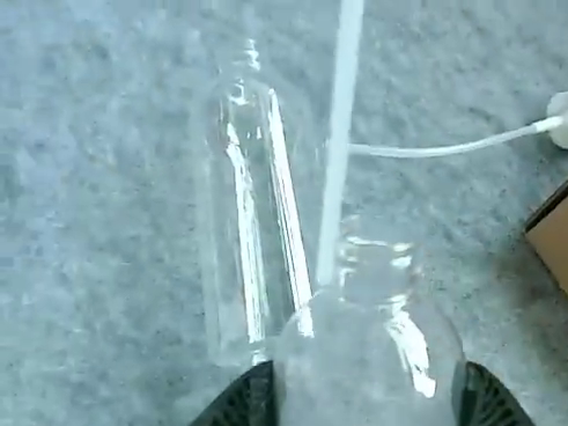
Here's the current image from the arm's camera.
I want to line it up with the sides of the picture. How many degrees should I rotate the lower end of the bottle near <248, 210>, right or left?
turn it left by 3 degrees
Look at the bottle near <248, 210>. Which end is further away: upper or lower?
the upper end
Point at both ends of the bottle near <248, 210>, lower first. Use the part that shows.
<256, 367> and <239, 39>
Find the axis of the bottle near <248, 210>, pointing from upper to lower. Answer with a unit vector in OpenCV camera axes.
(0.05, 0.90, -0.43)
